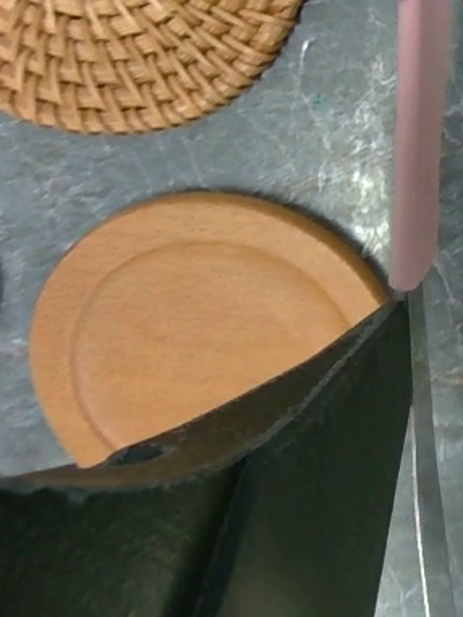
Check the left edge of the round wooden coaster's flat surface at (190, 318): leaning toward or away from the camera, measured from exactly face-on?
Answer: Away from the camera.
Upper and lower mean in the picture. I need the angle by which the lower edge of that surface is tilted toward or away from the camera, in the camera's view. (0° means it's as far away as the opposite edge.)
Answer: Away from the camera by 22°.
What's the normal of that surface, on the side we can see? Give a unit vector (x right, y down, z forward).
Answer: (-0.34, 0.33, -0.88)
